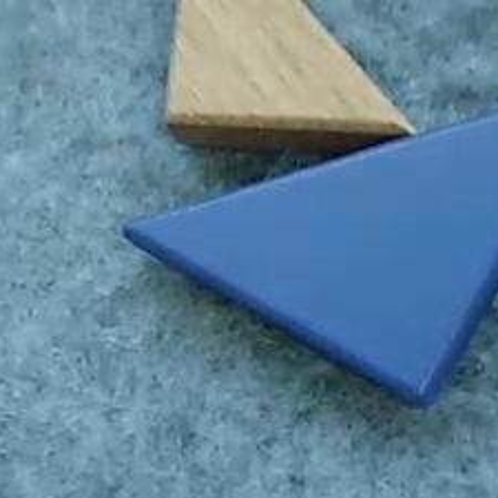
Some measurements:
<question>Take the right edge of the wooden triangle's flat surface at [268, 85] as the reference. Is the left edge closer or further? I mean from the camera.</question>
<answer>Further.</answer>
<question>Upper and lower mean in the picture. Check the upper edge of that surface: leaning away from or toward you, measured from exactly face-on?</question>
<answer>Away from me.</answer>
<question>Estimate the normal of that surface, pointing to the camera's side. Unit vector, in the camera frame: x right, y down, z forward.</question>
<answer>(-0.23, -0.33, -0.91)</answer>
